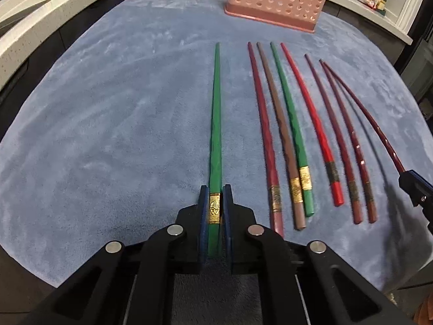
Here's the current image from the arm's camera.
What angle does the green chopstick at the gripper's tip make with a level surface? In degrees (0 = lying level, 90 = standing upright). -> 2 deg.
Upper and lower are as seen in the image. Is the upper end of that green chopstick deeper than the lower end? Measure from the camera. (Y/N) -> Y
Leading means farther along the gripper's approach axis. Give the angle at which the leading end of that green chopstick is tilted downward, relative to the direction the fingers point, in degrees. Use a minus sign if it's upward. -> -39
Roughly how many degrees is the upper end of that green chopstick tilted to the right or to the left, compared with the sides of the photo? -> 1 deg right.
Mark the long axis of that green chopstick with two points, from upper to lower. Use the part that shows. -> column 217, row 43 and column 214, row 256
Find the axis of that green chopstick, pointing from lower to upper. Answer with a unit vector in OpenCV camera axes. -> x=0.01, y=-0.87, z=0.49
